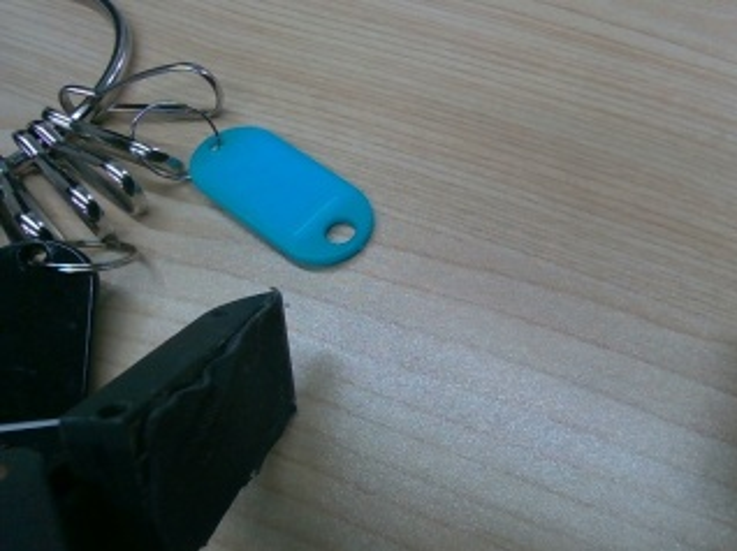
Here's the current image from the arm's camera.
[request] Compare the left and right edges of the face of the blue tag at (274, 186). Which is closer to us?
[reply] the right edge
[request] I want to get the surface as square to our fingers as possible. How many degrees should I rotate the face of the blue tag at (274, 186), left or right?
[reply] 0°
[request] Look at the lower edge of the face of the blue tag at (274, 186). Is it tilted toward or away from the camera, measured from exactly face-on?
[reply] toward the camera
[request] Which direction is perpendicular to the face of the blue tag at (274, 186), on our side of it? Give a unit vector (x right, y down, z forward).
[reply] [-0.21, -0.42, -0.88]
